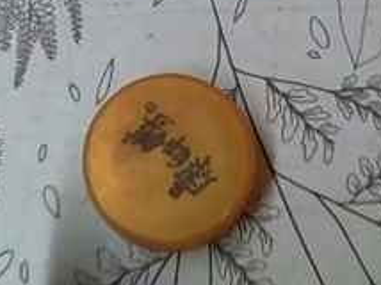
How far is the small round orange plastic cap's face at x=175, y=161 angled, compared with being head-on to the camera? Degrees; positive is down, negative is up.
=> -6
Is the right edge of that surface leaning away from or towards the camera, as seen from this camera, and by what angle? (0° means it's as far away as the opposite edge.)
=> 2 degrees towards.
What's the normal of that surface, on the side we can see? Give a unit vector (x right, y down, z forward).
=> x=-0.02, y=-0.13, z=-0.99
